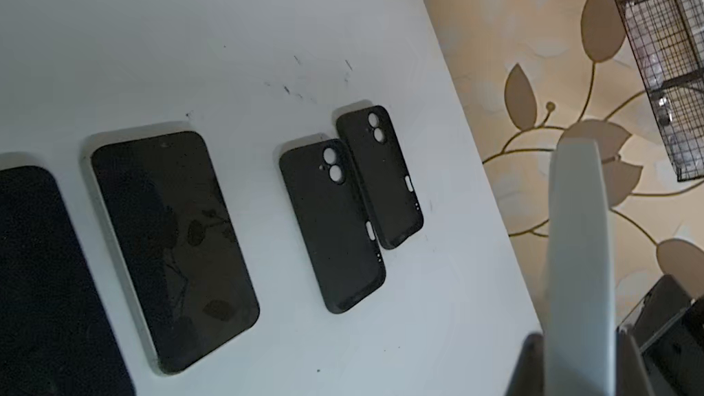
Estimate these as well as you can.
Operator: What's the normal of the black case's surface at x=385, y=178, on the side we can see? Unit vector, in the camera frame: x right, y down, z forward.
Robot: [0.68, -0.23, -0.69]
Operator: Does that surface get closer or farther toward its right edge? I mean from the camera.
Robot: Farther
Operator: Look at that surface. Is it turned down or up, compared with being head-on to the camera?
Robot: Up
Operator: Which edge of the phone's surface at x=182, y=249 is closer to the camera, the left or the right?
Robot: The left edge
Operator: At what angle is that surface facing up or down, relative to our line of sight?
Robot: Up by 11°
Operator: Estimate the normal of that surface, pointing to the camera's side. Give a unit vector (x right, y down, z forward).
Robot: [0.71, -0.21, -0.67]
